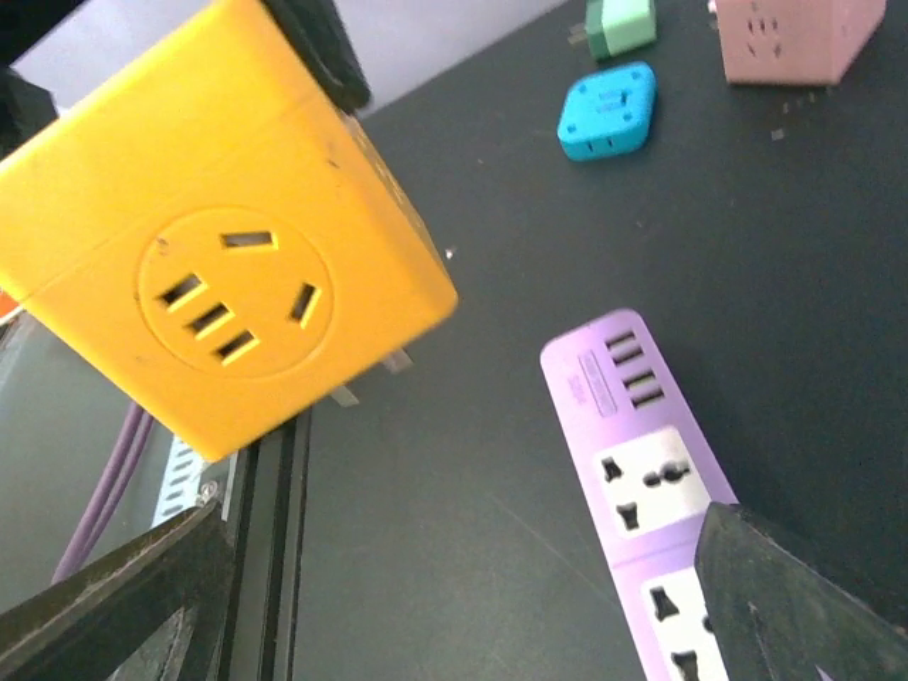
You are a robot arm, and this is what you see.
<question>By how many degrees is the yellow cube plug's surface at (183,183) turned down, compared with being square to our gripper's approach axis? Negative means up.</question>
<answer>3</answer>
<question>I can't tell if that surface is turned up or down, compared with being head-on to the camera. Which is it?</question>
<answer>down</answer>
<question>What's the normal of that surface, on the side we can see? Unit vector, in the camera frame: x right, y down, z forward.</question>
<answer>(0.18, 0.47, -0.86)</answer>
